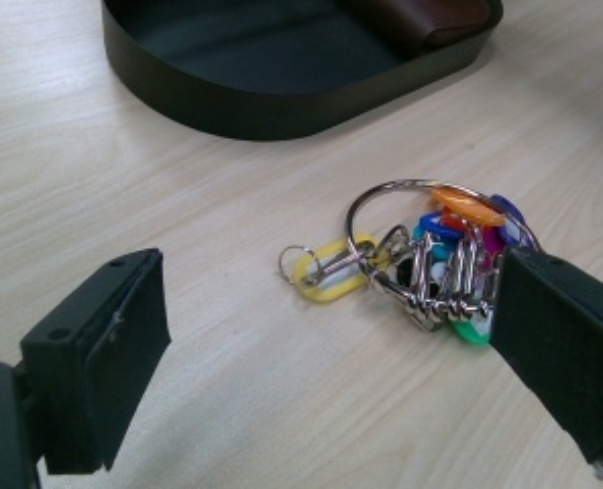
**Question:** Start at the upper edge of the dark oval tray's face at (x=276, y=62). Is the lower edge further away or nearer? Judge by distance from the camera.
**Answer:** Nearer

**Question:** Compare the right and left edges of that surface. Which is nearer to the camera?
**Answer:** The left edge

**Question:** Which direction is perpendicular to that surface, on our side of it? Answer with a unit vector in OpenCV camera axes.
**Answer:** [0.26, -0.53, -0.80]

